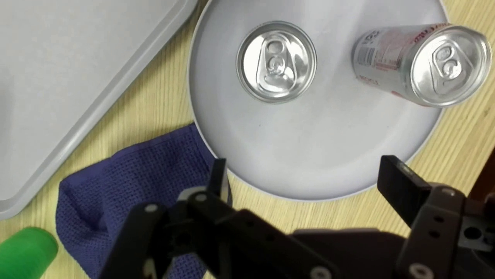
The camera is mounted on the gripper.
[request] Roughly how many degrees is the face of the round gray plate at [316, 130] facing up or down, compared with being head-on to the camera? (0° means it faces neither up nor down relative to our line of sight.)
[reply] down by 18 degrees
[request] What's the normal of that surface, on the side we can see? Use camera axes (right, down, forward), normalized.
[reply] x=-0.03, y=0.33, z=-0.94
